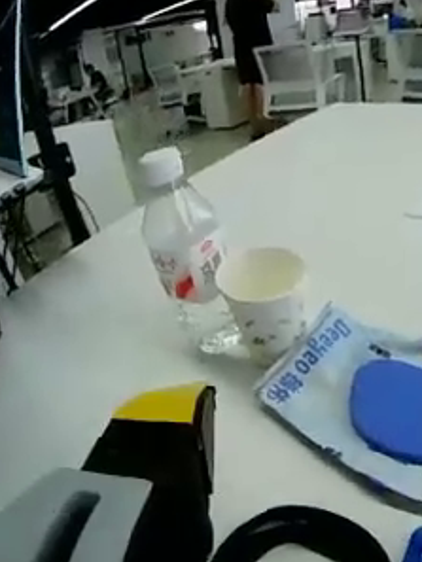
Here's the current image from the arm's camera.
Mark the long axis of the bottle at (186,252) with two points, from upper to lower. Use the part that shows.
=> (161,148) and (218,354)
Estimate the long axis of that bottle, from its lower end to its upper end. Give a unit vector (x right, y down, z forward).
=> x=-0.25, y=-0.88, z=-0.40
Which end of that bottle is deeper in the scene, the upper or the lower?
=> lower
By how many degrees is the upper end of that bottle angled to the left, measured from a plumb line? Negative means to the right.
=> -4
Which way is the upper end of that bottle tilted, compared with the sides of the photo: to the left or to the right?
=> left
